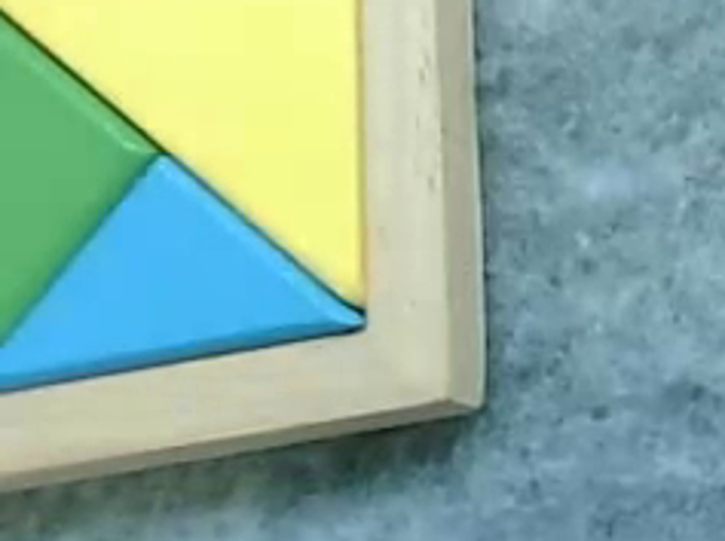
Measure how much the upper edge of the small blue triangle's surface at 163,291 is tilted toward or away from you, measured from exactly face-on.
14° away
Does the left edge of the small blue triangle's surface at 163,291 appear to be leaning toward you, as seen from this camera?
no
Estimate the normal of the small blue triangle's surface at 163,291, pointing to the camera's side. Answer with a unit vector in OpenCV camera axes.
x=-0.54, y=-0.20, z=-0.82
